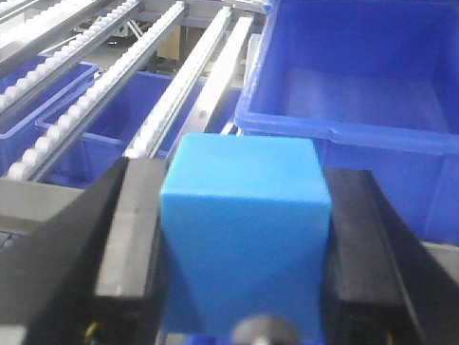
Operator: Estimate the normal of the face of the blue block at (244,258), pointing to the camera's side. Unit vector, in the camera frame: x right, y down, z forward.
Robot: x=-0.02, y=0.57, z=-0.82
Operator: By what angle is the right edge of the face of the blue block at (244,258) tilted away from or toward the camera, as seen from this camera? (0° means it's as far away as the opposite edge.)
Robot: 0 degrees
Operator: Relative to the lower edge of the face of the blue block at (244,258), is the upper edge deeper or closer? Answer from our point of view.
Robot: closer
